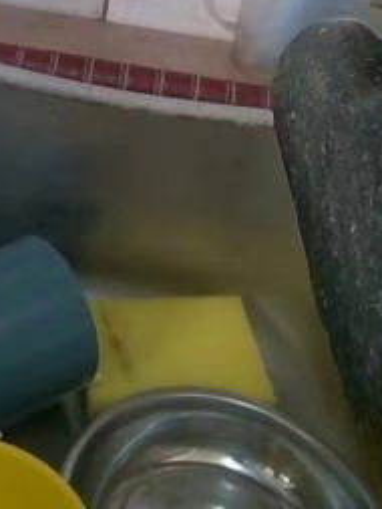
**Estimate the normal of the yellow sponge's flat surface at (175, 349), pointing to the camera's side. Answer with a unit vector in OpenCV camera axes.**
[0.18, -0.64, -0.75]

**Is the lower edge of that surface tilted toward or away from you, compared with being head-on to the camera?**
toward

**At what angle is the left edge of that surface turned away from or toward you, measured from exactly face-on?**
toward by 12 deg

